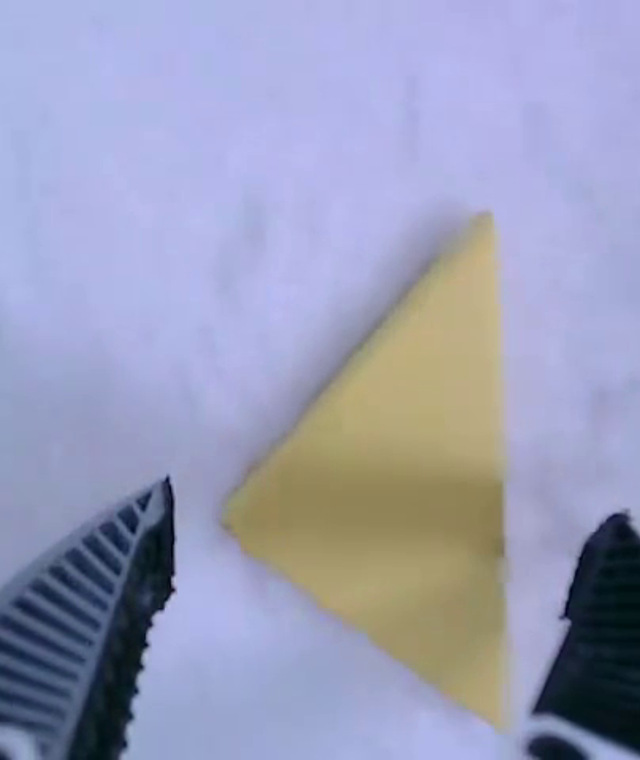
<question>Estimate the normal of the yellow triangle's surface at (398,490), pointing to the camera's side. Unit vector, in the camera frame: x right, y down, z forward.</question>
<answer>(0.12, 0.27, -0.95)</answer>
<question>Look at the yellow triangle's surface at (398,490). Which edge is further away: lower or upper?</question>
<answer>the lower edge</answer>
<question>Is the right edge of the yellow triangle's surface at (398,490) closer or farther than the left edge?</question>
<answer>farther</answer>
